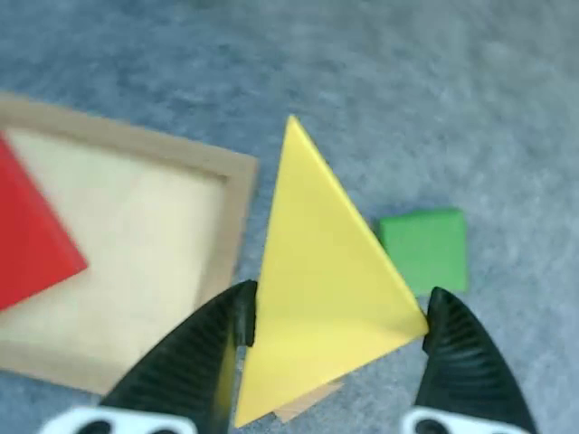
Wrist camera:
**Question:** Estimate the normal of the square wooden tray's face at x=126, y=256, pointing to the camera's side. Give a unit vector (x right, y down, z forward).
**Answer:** (0.00, 0.16, -0.99)

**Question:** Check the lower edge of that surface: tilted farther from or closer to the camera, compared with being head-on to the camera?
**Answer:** Farther.

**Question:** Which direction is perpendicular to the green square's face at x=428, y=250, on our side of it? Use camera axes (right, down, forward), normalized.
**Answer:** (0.00, 0.13, -0.99)

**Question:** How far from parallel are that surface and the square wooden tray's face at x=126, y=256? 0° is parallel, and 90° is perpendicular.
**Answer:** 2 degrees.

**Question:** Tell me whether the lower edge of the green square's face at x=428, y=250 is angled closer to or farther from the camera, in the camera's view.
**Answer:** Farther.

